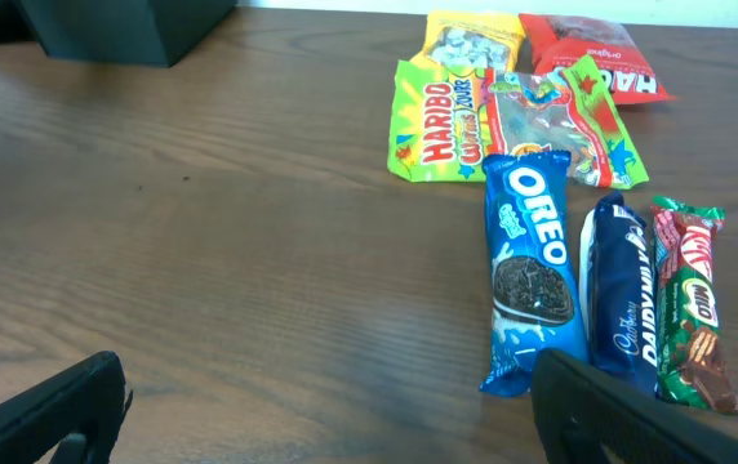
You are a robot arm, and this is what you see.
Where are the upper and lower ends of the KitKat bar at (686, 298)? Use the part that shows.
(681, 196) and (691, 406)

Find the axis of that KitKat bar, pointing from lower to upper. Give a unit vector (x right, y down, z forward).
(0.38, -0.72, 0.58)

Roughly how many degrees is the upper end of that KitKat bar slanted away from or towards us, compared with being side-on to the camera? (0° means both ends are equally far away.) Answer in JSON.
{"direction": "away", "degrees": 39}

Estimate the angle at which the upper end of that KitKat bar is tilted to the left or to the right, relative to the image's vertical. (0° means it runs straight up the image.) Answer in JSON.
{"direction": "left", "degrees": 3}

